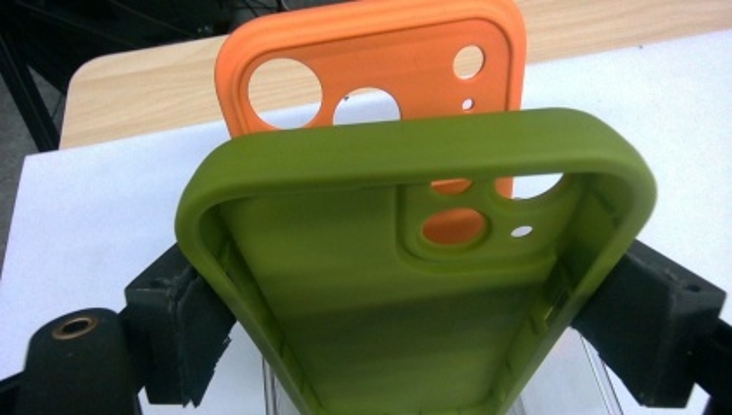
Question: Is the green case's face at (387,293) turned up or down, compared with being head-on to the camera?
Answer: down

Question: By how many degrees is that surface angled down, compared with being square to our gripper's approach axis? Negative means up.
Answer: 23

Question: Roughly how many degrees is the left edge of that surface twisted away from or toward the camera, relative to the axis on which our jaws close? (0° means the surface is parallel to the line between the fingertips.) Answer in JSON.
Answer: {"direction": "toward", "degrees": 4}

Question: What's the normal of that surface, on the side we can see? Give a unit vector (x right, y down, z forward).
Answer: x=0.07, y=0.64, z=-0.76

